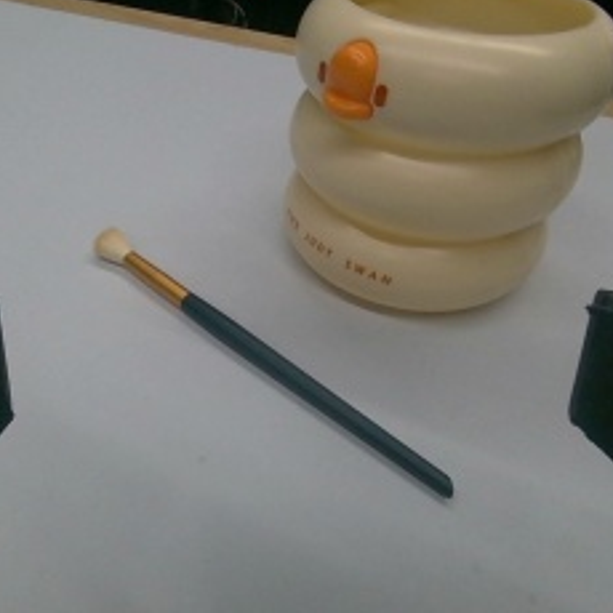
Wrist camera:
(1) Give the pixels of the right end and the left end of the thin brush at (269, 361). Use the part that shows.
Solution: (453, 494) and (98, 237)
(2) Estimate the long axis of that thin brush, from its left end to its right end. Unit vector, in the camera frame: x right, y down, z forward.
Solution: (0.78, 0.50, -0.38)
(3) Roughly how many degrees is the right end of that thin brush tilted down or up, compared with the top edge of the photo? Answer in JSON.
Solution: {"direction": "down", "degrees": 36}
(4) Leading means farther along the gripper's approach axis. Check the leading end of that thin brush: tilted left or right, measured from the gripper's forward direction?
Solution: left
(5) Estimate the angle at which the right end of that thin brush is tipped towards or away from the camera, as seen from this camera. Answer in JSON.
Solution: {"direction": "towards", "degrees": 26}
